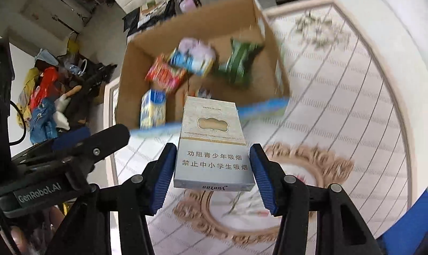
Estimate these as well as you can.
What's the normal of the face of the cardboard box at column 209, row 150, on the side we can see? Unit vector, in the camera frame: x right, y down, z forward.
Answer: (0.19, -0.70, -0.69)
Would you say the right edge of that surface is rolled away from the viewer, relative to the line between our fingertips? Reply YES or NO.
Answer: YES
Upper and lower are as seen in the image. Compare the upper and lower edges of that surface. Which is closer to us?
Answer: The lower edge
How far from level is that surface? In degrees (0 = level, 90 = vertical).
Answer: 46°
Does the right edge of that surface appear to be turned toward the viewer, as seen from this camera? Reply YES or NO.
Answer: NO
